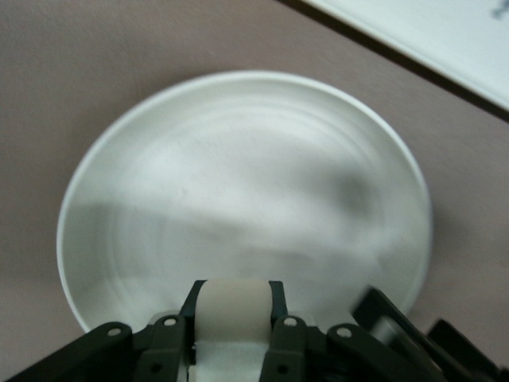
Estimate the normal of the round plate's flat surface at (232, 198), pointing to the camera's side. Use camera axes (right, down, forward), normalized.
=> [0.12, 0.32, -0.94]
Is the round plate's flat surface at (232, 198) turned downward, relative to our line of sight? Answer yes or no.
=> Yes
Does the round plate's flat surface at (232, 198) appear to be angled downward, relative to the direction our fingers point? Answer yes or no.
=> Yes
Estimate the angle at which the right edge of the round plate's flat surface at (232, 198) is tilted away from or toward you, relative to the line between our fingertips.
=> 7 degrees away from me
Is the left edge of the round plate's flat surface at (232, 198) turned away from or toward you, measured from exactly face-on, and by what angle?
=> 3 degrees toward me
